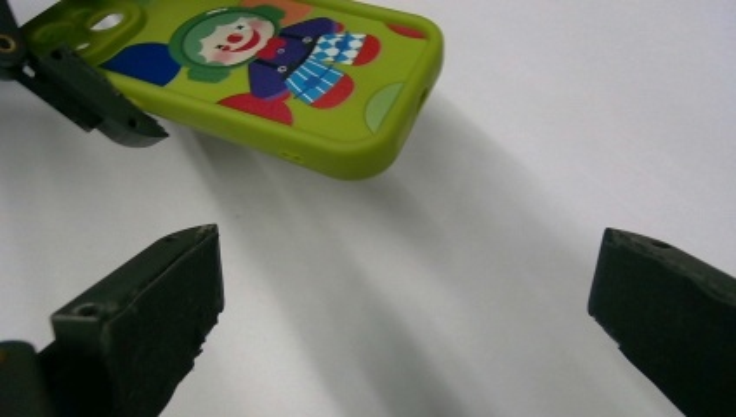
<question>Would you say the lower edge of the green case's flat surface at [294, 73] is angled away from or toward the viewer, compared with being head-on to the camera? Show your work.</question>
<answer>Normal (right, down, forward): x=-0.07, y=-0.50, z=-0.87
Result: Toward</answer>
